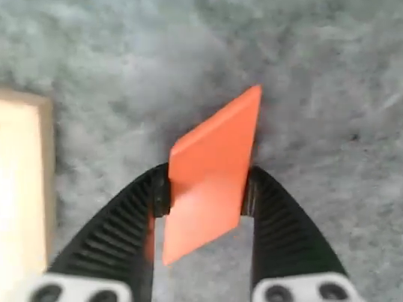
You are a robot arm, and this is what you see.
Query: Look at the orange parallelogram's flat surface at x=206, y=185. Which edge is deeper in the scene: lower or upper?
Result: Lower
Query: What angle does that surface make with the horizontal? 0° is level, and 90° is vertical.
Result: 0°
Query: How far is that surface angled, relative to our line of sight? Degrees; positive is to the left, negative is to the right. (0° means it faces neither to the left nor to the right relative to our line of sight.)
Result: 5
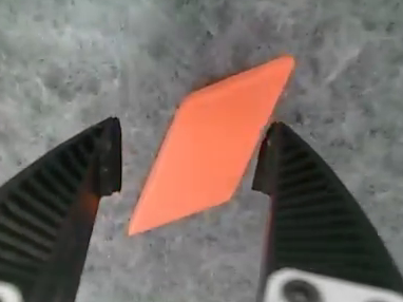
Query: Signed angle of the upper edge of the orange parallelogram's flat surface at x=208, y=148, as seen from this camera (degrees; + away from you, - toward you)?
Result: -27
